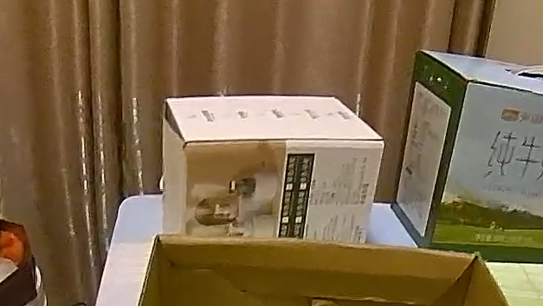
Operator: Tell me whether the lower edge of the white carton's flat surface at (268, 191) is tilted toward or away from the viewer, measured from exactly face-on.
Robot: away from the viewer
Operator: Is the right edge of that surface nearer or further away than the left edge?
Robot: further away
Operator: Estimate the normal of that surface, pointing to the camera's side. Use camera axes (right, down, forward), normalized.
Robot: (0.27, 0.35, -0.90)
